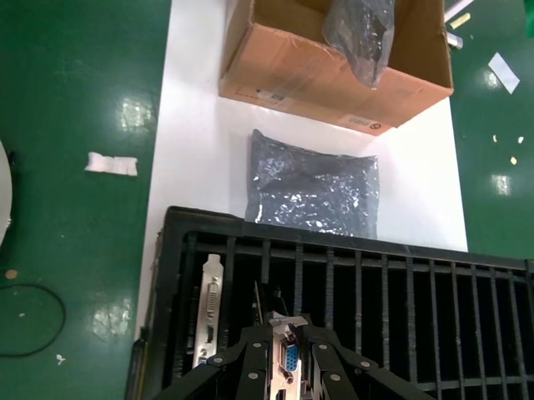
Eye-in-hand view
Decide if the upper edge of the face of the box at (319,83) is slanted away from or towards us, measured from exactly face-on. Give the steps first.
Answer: Normal (right, down, forward): x=-0.06, y=0.97, z=-0.23
Result: towards us
